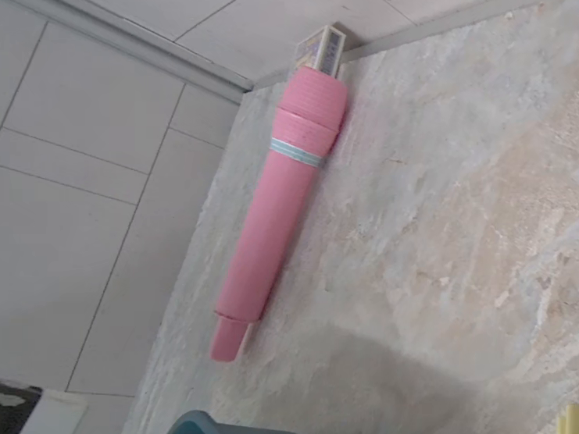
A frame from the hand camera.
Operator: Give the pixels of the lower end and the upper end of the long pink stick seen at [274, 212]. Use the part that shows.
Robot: [220, 361] and [324, 73]
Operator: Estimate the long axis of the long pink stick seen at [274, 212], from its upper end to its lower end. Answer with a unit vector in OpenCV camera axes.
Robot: [-0.31, 0.94, 0.15]
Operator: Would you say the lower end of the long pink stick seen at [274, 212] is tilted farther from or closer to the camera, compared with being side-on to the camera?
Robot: Farther.
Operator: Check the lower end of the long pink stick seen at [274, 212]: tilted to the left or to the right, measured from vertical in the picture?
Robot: Left.
